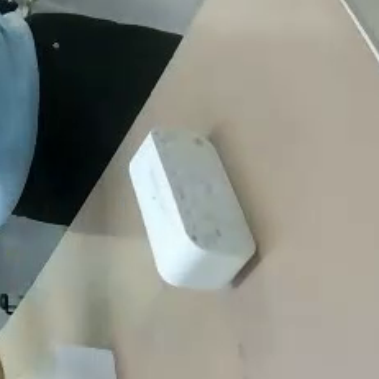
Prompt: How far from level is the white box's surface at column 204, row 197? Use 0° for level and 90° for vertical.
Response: 78°.

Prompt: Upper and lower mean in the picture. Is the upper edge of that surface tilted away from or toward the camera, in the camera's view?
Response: Away from the camera.

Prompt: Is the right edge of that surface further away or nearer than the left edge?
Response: Further away.

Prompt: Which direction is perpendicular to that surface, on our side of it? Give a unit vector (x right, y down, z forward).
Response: (0.55, -0.58, -0.60)

